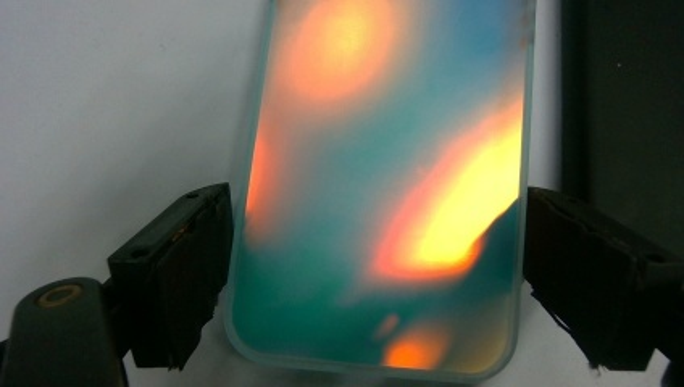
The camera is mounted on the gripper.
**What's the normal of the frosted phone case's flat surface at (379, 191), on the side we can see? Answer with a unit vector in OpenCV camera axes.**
x=-0.01, y=-0.11, z=-0.99

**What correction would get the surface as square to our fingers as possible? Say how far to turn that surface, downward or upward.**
turn it 24 degrees downward

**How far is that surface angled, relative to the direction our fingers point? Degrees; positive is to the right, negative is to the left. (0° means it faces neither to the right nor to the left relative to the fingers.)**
0

